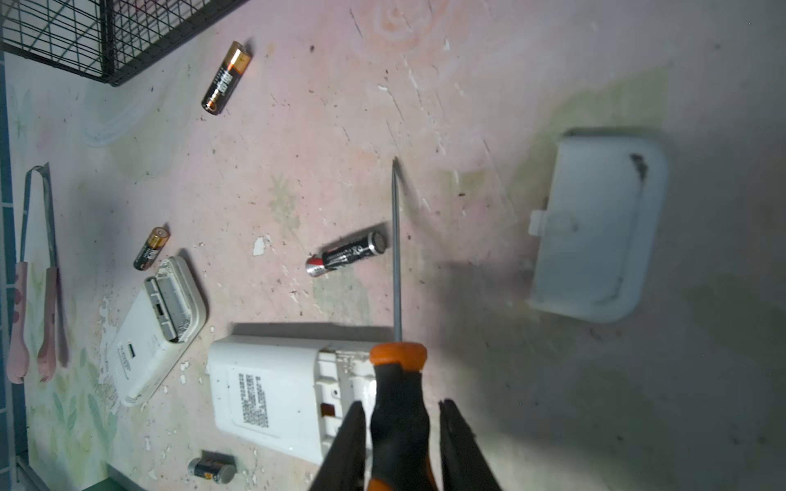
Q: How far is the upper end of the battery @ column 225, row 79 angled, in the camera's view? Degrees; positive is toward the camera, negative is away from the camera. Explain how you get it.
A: Ends: upper column 244, row 46; lower column 208, row 112
Axis, lower to upper (right, down, forward): x=0.69, y=-0.64, z=-0.33
Result: 18
